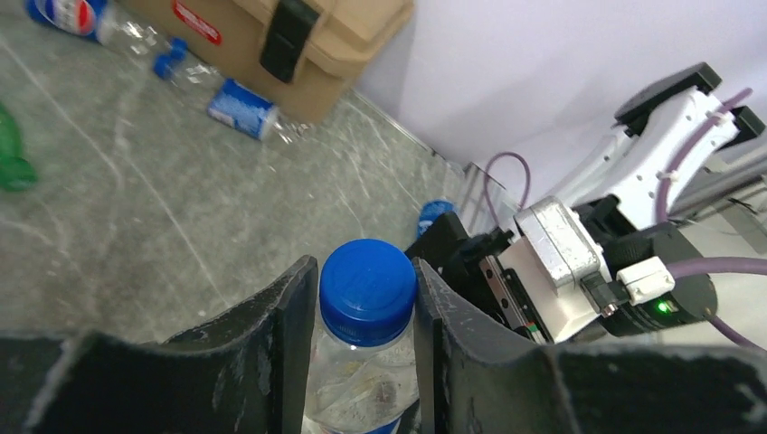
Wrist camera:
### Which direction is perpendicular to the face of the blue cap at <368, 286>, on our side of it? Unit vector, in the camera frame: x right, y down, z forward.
(0.03, -0.66, -0.75)

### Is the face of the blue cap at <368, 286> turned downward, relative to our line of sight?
No.

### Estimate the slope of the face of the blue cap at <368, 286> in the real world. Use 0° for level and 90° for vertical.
29 deg.

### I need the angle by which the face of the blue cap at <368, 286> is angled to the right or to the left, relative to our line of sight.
0 deg.

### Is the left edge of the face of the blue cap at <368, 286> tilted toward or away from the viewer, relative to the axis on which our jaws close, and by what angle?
Toward by 1 deg.

